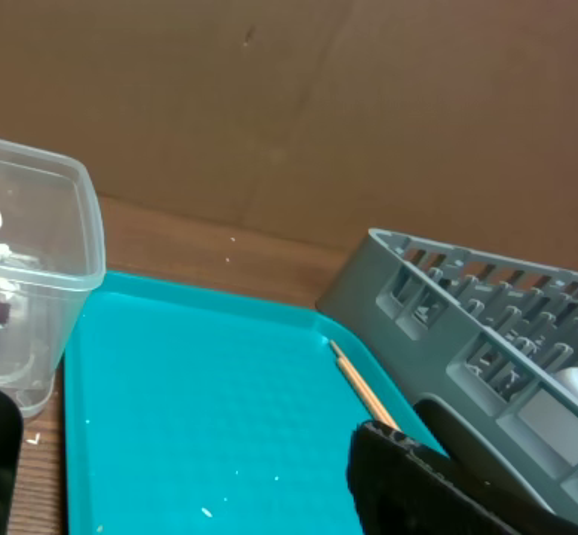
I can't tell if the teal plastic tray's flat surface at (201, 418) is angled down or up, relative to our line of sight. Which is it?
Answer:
up
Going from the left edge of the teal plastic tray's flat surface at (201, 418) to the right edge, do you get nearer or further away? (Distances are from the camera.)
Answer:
further away
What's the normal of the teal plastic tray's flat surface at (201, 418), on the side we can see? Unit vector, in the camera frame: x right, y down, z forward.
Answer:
x=0.44, y=-0.81, z=-0.38
